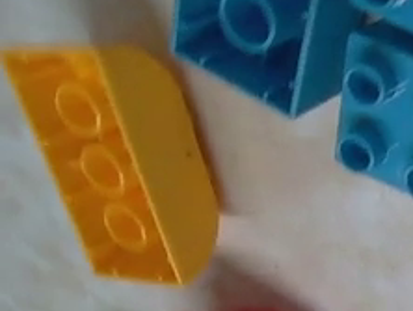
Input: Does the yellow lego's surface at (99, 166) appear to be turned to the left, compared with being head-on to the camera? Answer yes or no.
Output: Yes
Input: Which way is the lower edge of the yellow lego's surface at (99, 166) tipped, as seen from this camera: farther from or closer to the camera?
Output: Farther from the camera
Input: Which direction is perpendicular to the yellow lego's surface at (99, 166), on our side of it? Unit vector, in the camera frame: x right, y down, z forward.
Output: (-0.59, 0.39, -0.71)
